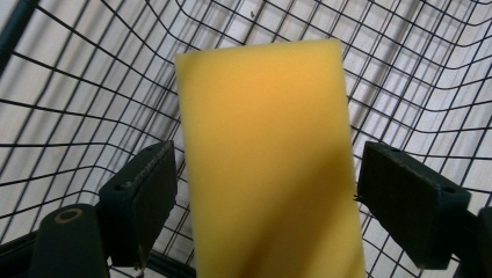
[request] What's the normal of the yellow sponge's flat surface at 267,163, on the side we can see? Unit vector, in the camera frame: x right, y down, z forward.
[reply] x=0.03, y=-0.03, z=-1.00
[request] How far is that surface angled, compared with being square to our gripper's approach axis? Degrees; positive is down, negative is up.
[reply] -19
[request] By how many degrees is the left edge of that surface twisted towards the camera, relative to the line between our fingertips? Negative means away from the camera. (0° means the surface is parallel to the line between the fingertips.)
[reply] 2
